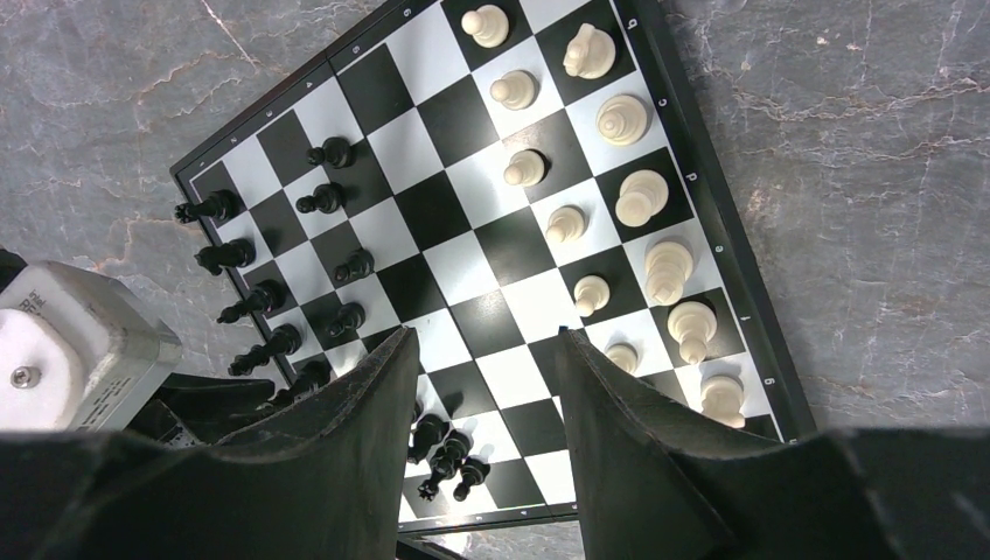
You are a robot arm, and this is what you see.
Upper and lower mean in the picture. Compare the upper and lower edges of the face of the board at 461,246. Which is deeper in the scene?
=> lower
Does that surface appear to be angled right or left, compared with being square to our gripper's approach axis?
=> left
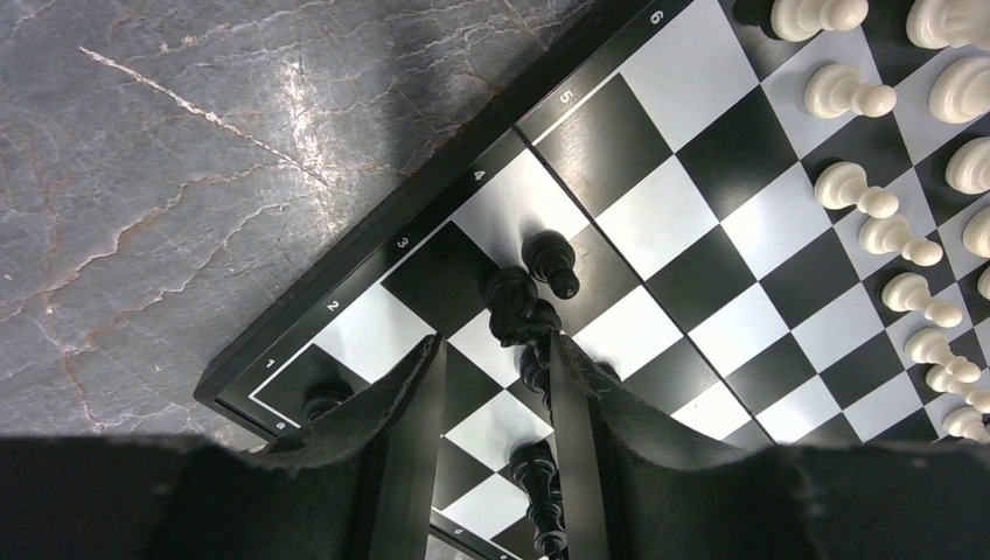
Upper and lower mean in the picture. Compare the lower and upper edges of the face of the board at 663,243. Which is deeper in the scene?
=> lower
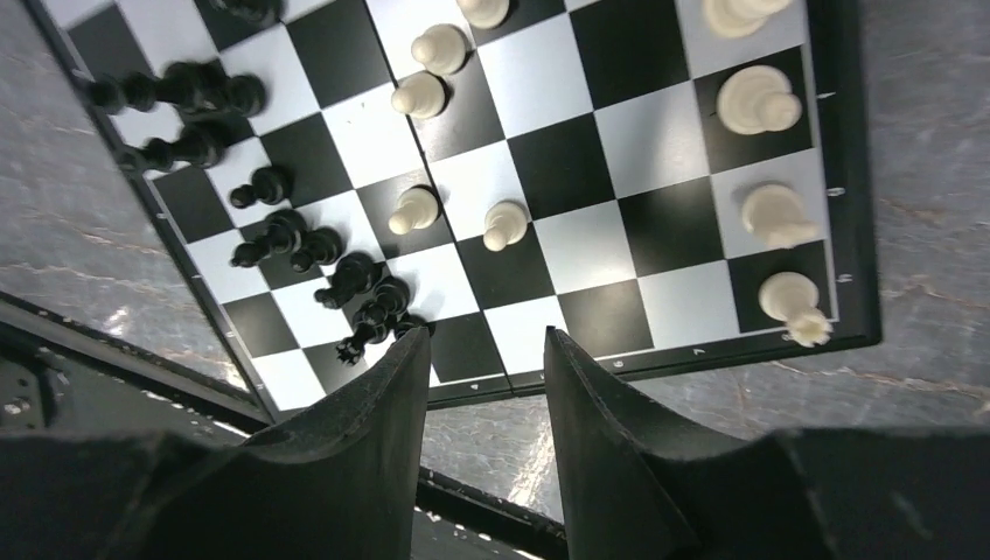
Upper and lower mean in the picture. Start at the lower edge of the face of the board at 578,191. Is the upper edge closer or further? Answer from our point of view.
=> closer
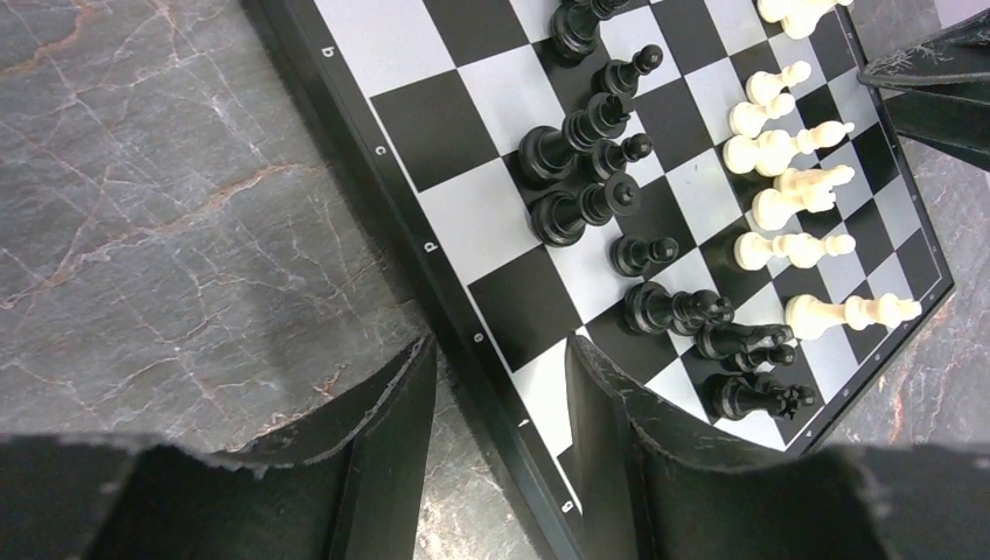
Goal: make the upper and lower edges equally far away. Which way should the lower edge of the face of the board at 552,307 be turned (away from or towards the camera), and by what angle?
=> turn it 3 degrees away from the camera
